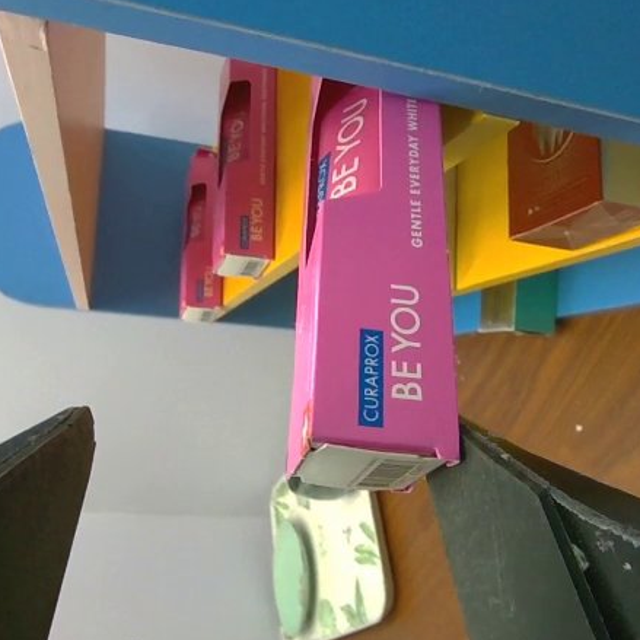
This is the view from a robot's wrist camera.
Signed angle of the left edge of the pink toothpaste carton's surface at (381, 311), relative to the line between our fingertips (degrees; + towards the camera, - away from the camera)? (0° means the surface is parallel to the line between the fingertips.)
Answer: 4
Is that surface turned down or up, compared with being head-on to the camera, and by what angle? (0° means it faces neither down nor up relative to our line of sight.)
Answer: Up by 28 degrees.
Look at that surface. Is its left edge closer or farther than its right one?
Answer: Closer.
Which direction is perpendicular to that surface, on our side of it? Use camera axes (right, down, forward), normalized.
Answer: (0.16, -0.44, -0.88)
